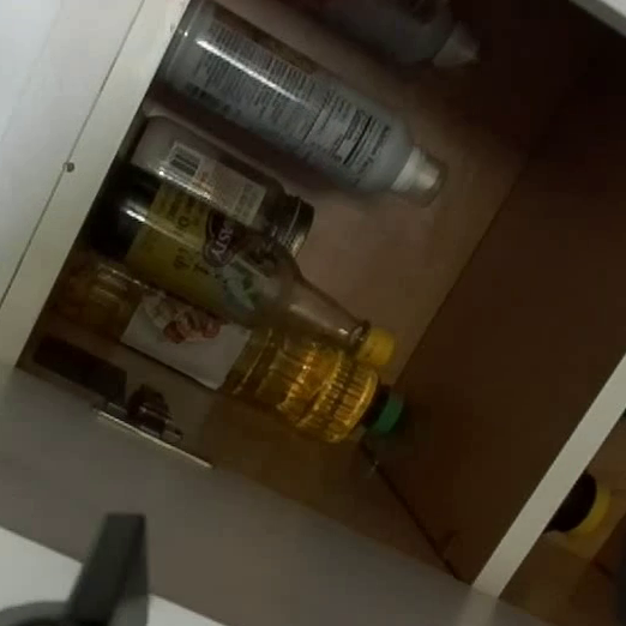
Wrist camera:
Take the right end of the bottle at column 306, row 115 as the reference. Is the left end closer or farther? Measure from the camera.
Closer.
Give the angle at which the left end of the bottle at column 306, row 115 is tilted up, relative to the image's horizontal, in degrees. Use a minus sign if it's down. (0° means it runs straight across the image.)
30
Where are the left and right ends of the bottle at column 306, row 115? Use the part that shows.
column 173, row 36 and column 437, row 191
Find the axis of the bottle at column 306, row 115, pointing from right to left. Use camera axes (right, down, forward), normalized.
(-0.85, -0.46, -0.25)
